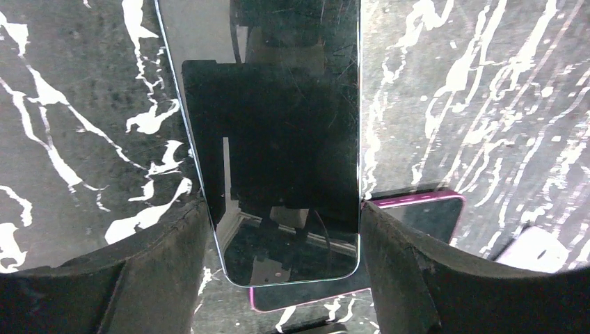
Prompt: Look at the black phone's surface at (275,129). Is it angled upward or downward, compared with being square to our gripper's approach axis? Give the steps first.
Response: Normal (right, down, forward): x=0.11, y=0.38, z=-0.92
Fingers: x=-0.01, y=-0.76, z=0.65
Result: up

